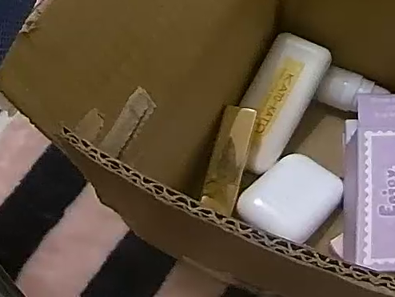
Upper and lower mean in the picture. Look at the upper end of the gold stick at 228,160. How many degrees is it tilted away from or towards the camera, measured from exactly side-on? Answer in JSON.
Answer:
{"direction": "towards", "degrees": 6}
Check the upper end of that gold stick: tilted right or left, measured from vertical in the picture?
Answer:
right
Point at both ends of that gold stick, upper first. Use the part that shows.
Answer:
241,106 and 214,213
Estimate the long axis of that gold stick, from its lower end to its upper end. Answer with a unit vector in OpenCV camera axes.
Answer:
[0.24, -0.97, -0.10]
